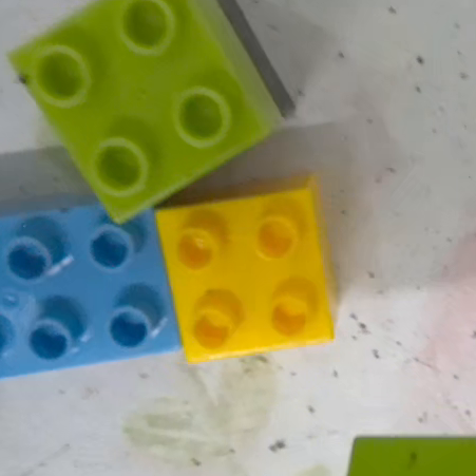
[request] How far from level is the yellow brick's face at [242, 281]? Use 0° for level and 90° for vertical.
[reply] 2°
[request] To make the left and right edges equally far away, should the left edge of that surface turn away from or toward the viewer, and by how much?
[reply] turn it toward the viewer by 10°
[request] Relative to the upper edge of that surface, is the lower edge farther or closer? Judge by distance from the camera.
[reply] farther
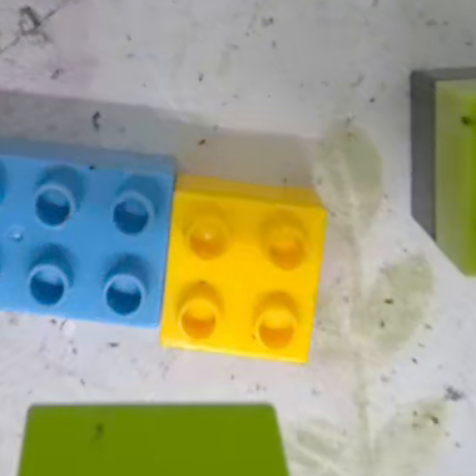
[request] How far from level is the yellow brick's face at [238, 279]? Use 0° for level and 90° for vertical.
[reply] 1°
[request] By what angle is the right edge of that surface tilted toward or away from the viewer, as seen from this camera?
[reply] away by 4°
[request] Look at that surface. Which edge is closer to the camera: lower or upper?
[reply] upper
